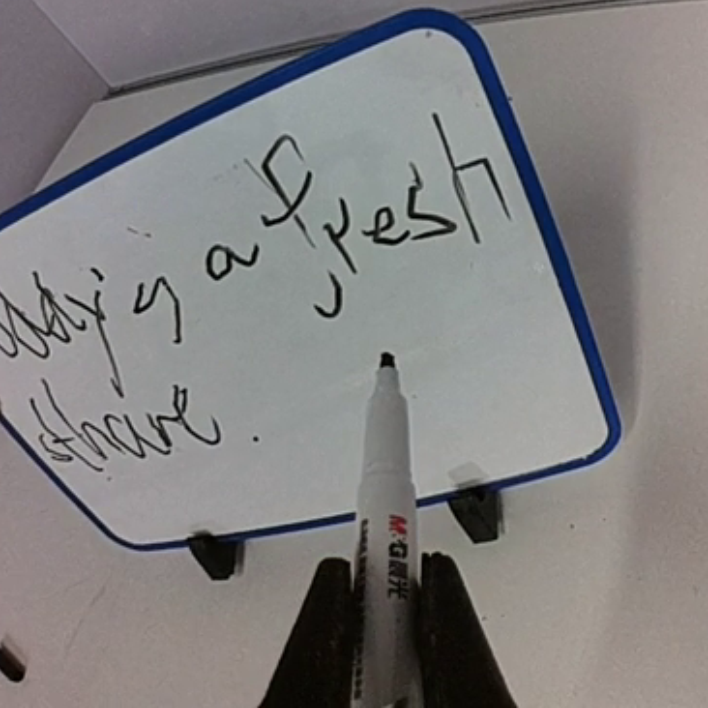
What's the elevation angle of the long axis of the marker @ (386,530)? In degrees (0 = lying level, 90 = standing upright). 21°
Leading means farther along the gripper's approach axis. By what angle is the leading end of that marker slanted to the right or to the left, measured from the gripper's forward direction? 0°
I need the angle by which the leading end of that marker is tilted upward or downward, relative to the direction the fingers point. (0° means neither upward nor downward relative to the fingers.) 1° up
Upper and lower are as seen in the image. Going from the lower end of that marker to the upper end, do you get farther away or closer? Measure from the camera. farther away
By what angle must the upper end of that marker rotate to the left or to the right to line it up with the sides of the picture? 0°
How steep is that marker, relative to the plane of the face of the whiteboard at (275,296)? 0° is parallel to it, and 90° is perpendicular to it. 83°
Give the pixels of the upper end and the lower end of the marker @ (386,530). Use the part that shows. (386,354) and (385,707)
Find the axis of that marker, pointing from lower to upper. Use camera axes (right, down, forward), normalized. x=0.04, y=-0.59, z=0.81
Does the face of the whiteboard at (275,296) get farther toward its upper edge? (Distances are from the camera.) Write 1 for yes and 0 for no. 0
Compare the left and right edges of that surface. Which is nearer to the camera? right
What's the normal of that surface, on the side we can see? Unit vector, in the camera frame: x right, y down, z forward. x=-0.13, y=0.65, z=-0.75
